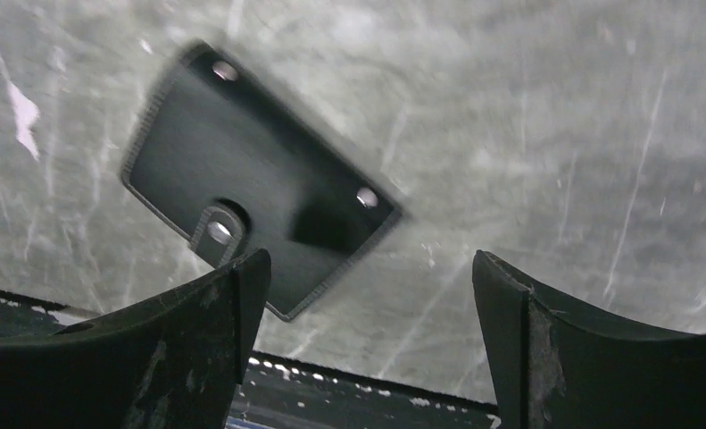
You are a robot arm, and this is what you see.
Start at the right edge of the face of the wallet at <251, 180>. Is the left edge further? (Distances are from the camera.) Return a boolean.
True
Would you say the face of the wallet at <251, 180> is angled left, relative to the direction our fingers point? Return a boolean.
True
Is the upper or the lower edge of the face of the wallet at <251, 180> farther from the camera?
Lower.
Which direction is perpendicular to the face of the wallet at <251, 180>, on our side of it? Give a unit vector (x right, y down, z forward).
x=-0.29, y=0.36, z=-0.89
